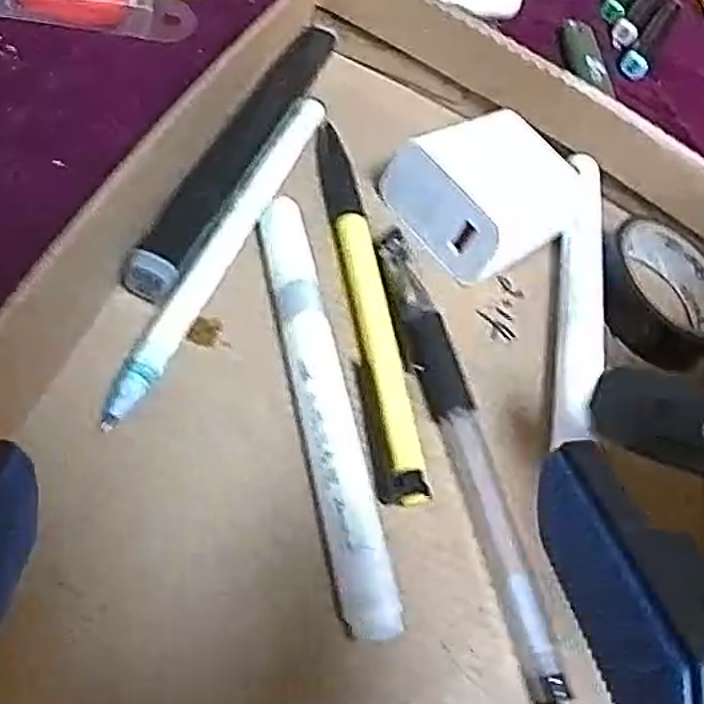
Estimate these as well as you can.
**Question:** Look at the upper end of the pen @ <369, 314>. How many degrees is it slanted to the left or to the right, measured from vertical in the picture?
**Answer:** Left by 13°

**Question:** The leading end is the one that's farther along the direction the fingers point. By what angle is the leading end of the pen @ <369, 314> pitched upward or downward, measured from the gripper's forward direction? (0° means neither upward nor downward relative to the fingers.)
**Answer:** Up by 34°

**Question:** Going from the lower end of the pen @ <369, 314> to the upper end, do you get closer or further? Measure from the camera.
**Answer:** Further

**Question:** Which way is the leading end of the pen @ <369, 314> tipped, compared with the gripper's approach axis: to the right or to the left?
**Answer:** Left

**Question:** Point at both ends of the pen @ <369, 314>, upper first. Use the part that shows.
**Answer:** <325, 123> and <411, 504>

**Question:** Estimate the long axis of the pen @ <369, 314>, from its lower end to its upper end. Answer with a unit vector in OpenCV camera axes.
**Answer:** (-0.17, -0.84, 0.51)

